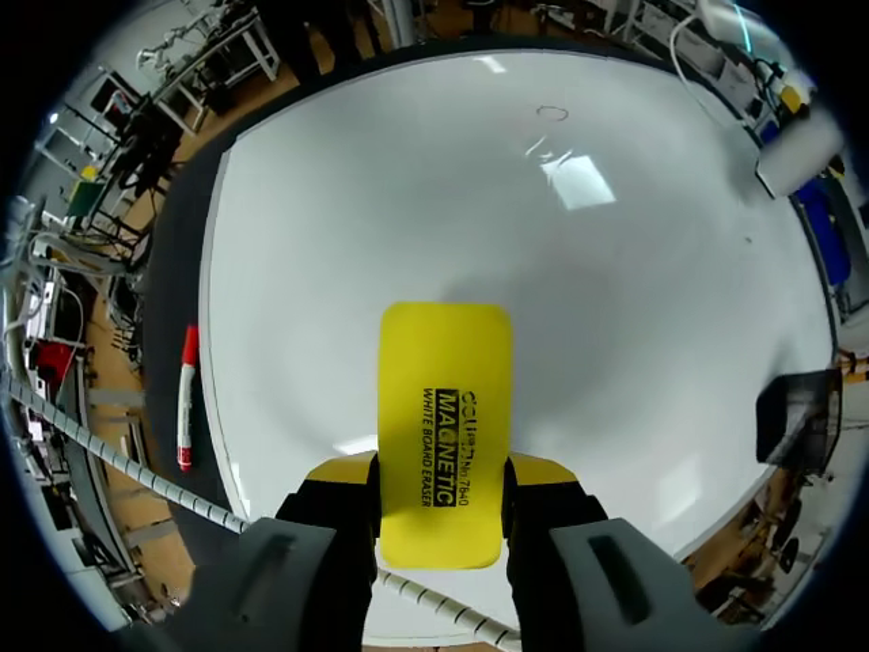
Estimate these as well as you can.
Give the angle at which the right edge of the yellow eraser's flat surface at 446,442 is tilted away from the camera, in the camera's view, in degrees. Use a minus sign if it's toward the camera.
3

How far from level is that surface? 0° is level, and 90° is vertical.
8°

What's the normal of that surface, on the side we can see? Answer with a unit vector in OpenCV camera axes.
x=0.01, y=-0.22, z=-0.98

